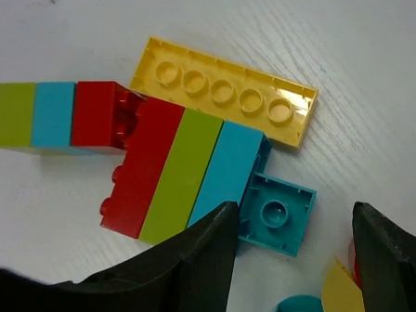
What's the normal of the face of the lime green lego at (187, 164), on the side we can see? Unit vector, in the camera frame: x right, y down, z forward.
[-0.23, -0.12, -0.97]
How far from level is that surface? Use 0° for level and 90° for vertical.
3°
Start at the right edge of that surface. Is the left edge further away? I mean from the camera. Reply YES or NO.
YES
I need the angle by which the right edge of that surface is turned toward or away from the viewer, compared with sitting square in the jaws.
Away by 1°
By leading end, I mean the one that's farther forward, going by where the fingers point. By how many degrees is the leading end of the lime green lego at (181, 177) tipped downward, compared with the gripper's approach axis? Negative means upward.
-35
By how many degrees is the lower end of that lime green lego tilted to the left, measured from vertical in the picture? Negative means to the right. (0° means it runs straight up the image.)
20
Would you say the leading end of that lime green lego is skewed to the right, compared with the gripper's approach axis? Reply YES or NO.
YES
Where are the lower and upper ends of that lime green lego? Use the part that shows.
(156, 245) and (205, 112)
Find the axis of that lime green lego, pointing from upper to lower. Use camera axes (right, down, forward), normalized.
[-0.34, 0.94, -0.02]
